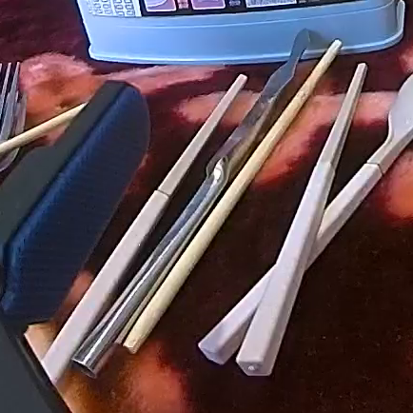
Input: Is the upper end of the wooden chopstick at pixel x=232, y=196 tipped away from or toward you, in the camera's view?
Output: away
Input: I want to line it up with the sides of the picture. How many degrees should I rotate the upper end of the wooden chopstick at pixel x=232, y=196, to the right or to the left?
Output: turn it 35 deg left
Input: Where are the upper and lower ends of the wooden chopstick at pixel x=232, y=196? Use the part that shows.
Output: x=339, y=40 and x=126, y=347
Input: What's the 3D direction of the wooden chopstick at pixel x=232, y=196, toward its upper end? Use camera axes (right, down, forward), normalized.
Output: (0.47, -0.65, 0.60)
